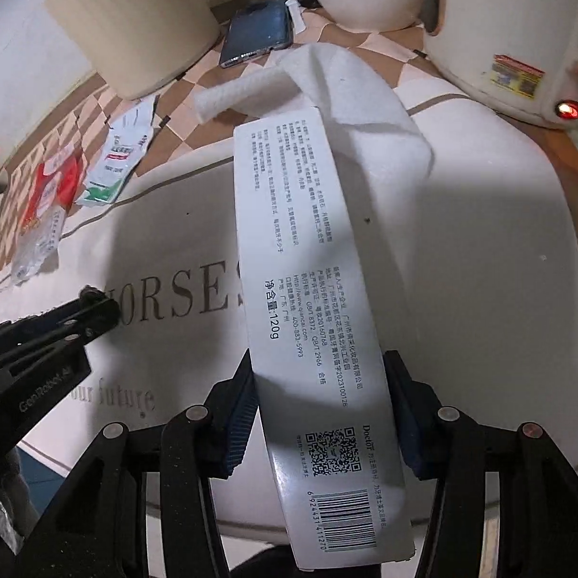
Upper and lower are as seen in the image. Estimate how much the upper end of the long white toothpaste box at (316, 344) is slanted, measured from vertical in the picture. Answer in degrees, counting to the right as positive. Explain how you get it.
Ends: upper (278, 112); lower (360, 569)
Result: -10
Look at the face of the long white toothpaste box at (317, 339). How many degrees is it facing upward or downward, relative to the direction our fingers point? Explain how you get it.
Normal (right, down, forward): (-0.14, -0.29, -0.95)
Fingers: (0.10, -0.28, 0.95)
Result: upward by 33°
